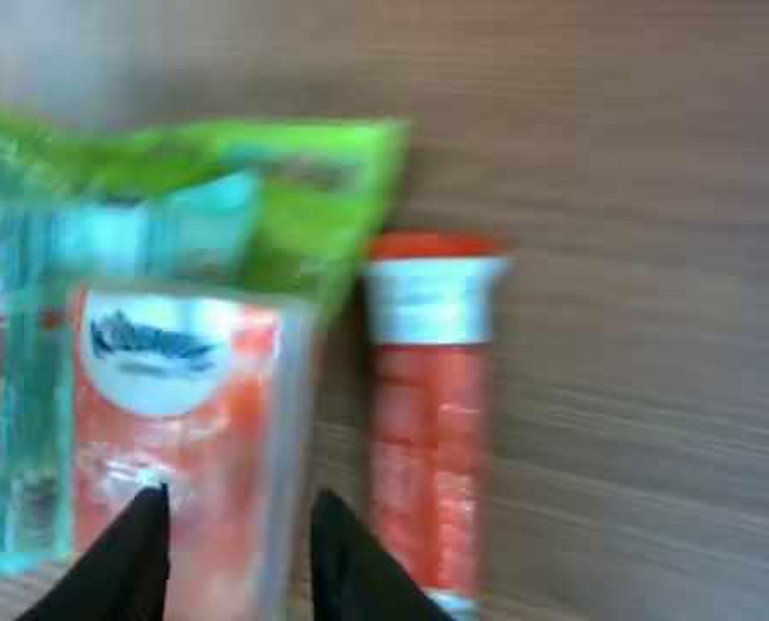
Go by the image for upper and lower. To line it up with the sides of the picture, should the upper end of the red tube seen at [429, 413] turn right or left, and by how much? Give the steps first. Ends: upper [432, 232]; lower [424, 611]
Result: Turn it left by 1 deg.
